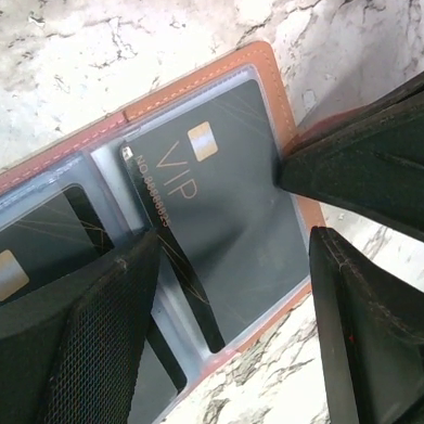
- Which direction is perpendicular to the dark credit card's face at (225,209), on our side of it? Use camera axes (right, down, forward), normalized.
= (0.55, 0.25, -0.79)
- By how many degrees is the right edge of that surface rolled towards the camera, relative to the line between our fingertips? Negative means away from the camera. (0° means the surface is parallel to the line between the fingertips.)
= -38
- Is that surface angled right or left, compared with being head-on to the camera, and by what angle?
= 36° right
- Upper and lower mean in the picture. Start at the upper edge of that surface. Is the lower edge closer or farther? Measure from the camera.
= farther
